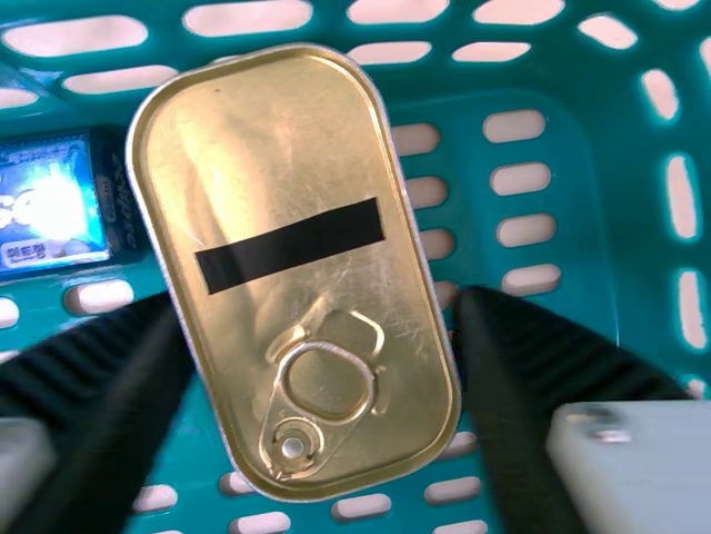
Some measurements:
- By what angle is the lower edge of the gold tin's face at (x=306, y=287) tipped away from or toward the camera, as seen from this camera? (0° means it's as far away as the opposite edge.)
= 10 deg away from the camera.
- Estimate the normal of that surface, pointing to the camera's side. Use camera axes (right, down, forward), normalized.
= (0.07, 0.12, -0.99)
